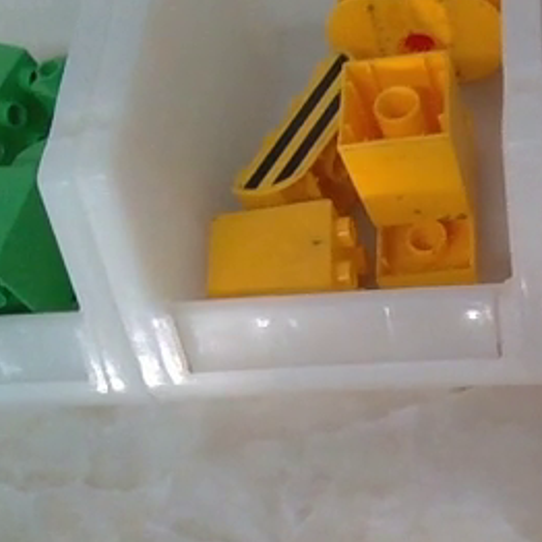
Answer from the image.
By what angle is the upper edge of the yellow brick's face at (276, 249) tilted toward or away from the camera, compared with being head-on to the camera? 35° away
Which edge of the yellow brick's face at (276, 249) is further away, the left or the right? left
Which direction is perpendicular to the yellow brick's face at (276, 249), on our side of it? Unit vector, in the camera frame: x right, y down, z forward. x=-0.34, y=-0.51, z=-0.79
